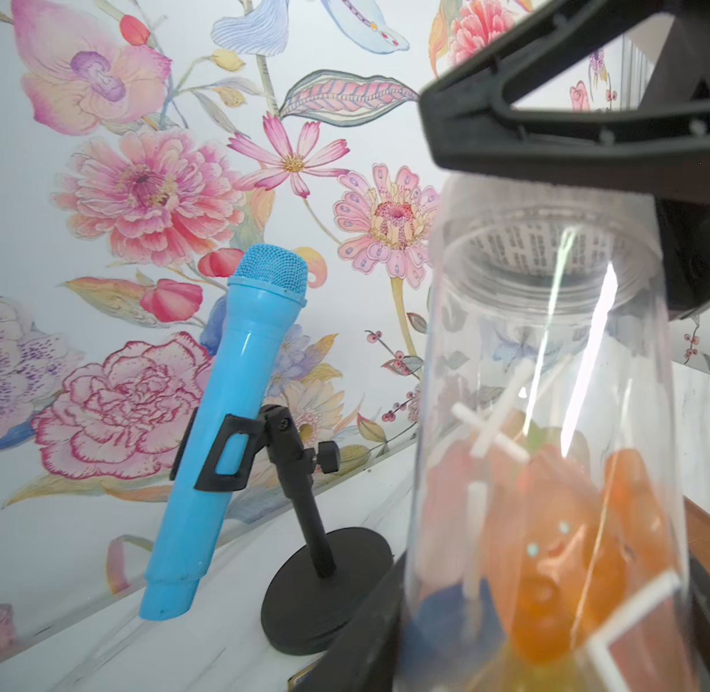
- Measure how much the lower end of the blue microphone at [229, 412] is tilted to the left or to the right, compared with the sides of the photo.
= 17° left
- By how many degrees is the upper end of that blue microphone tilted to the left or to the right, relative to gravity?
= 35° right
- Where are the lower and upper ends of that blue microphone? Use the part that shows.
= [163, 620] and [281, 247]
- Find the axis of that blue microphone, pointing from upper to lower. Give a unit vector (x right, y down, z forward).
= x=-0.24, y=0.97, z=-0.08
